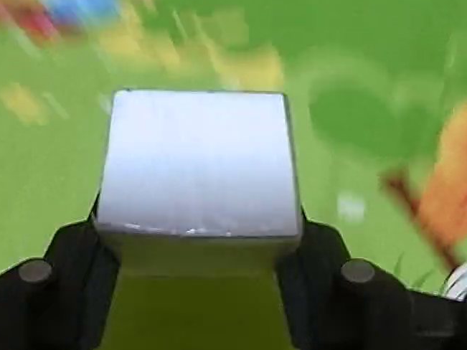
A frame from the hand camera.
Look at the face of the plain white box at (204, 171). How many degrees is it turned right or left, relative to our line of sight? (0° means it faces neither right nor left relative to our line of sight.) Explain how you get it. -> Normal (right, down, forward): (0.11, -0.34, -0.93)
Result: Right by 3°
